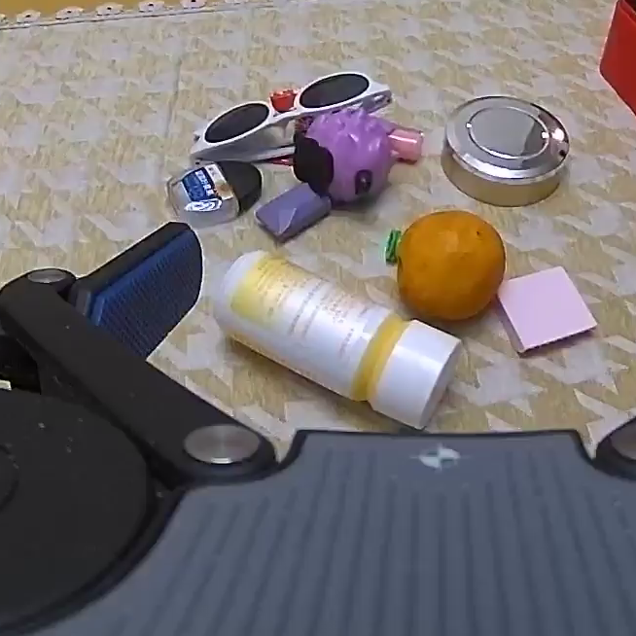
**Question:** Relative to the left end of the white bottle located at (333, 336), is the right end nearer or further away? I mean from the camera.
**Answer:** Nearer.

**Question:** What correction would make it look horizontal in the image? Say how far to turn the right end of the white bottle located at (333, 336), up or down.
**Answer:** Turn it up by 27 deg.

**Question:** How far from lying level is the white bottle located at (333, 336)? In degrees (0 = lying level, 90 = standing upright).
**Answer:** 1 deg.

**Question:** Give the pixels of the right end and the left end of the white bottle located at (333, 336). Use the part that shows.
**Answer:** (445, 390) and (223, 277)

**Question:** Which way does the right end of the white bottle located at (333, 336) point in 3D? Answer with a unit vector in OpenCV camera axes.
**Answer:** x=0.85, y=0.44, z=-0.30

